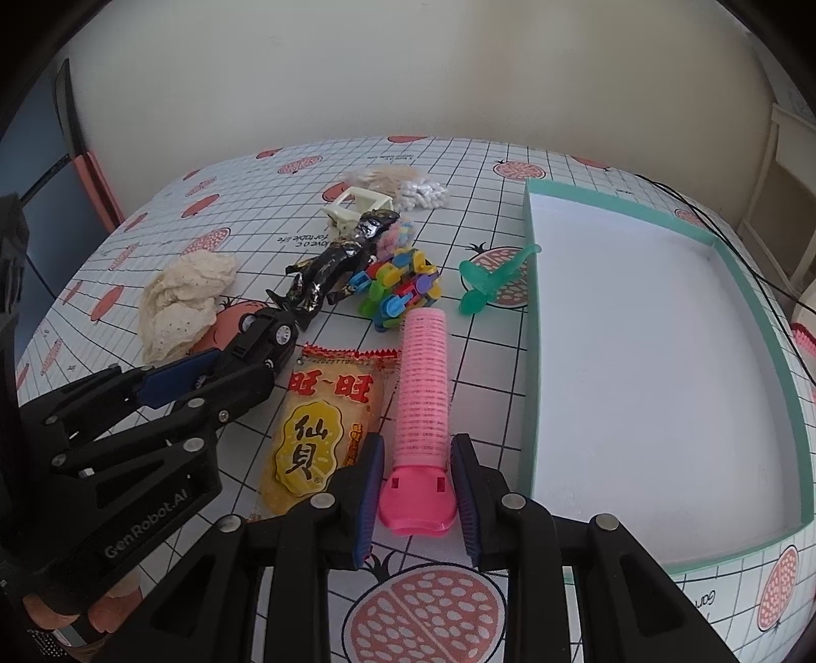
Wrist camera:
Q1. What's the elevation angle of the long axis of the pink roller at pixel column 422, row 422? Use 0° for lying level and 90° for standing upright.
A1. 2 degrees

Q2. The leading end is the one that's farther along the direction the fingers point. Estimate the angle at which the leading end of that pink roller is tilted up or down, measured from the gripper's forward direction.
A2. 39 degrees up

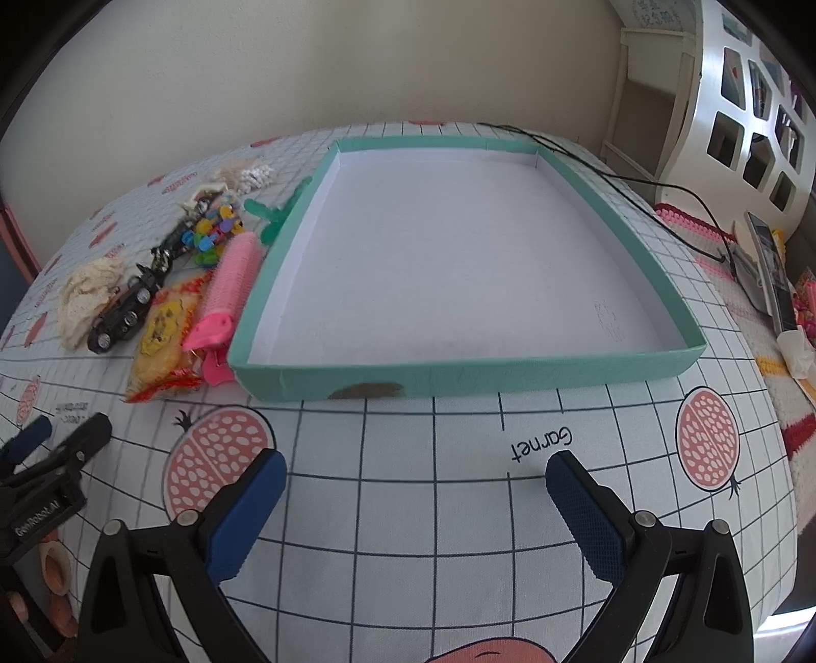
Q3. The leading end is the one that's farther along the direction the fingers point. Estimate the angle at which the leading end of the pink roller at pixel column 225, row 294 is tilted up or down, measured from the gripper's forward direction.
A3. 37 degrees up

